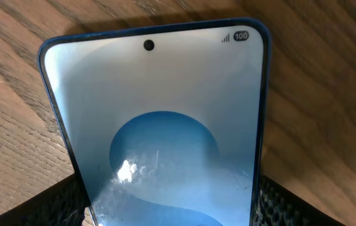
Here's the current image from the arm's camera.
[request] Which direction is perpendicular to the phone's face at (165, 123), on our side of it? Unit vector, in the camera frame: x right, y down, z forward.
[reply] (-0.01, 0.34, -0.94)
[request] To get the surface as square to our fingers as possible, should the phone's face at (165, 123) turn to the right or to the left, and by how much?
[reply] turn it 2° right
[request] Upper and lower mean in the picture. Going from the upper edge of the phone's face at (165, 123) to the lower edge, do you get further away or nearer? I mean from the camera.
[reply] further away
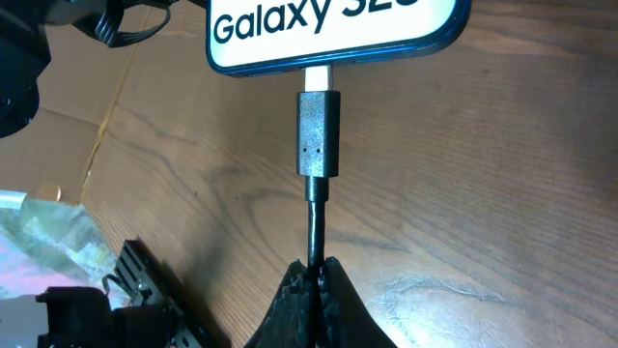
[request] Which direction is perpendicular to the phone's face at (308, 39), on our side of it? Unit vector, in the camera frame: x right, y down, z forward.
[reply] (-0.50, 0.04, -0.87)
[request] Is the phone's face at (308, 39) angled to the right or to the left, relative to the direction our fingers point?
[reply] left
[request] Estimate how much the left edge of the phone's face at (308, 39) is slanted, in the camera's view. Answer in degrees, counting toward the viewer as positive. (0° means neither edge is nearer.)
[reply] -31
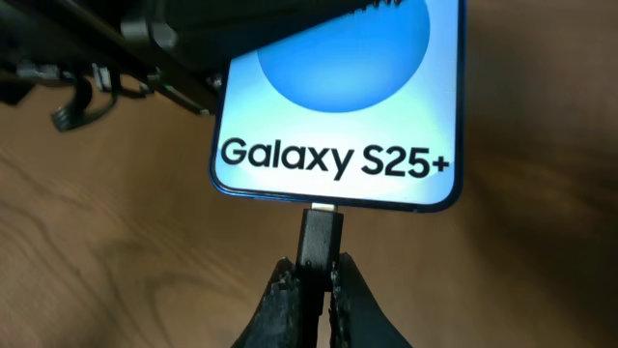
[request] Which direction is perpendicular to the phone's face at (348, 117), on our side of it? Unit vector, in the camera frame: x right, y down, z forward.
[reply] (-0.20, -0.14, -0.97)
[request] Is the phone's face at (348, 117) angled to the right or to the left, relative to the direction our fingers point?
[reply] left
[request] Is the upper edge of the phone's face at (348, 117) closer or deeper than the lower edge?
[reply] deeper
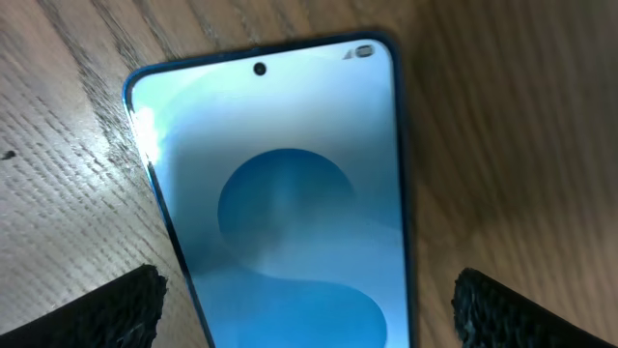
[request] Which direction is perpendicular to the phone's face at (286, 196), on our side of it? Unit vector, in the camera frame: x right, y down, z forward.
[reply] (0.08, 0.32, -0.95)
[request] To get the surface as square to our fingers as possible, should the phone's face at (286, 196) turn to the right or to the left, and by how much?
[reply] turn it 5° left
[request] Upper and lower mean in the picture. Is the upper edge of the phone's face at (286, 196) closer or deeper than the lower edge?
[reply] closer
